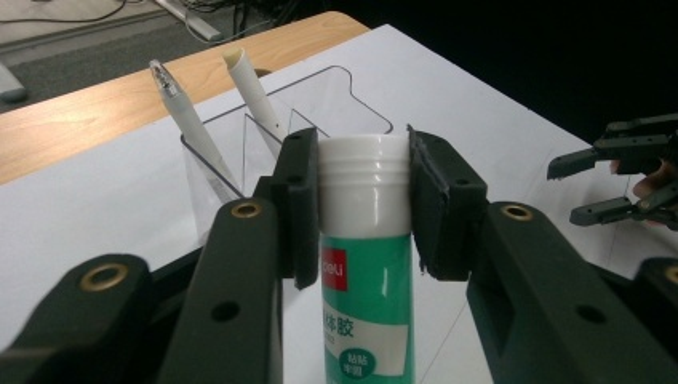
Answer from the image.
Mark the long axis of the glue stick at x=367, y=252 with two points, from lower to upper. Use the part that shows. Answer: x=377, y=383 and x=358, y=135
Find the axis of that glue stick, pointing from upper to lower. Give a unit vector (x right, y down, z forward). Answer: [0.07, 1.00, -0.02]
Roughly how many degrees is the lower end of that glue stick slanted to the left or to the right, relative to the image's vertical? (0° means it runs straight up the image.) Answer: right by 4°
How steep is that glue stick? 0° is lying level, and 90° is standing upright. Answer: 35°
